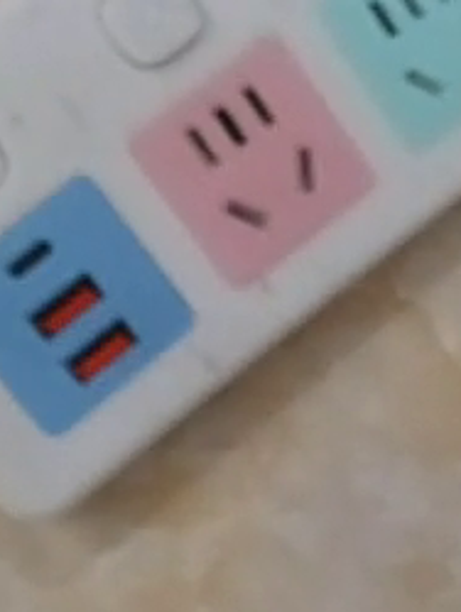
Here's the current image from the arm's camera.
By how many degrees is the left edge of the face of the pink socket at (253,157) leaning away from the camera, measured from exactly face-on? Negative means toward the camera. -19
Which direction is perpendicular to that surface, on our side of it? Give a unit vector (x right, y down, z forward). x=0.30, y=0.09, z=-0.95
